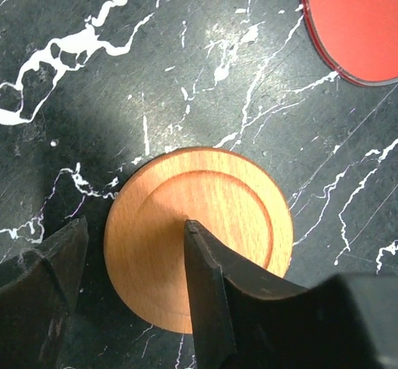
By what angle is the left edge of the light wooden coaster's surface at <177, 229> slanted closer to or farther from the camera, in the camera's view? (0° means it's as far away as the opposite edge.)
Closer by 10°
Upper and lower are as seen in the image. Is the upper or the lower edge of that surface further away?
Lower
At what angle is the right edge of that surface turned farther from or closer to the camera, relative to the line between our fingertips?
Farther by 5°
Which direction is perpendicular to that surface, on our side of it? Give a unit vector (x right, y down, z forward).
[0.23, 0.13, -0.96]
